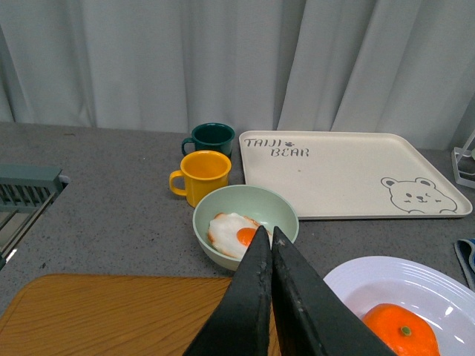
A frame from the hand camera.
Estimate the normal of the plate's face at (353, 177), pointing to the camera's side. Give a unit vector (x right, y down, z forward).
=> (0.05, -0.80, -0.60)
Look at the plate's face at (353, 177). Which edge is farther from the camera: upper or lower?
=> upper
